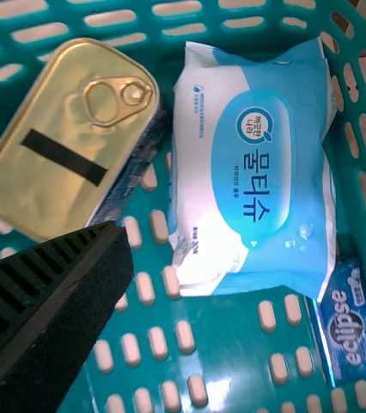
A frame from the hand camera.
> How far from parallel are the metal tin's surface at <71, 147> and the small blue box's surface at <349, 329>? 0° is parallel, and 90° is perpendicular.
7°
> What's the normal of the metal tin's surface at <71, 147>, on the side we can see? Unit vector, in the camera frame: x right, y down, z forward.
(-0.04, 0.02, -1.00)
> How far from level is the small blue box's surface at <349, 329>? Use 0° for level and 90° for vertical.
1°
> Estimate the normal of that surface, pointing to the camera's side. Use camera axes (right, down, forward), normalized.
(-0.16, 0.02, -0.99)
